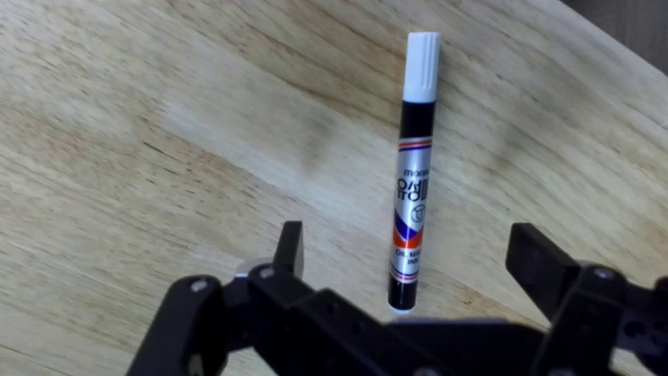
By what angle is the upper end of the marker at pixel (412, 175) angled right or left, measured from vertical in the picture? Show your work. Ends: upper (427, 32); lower (398, 312)
Result: 6 deg right.
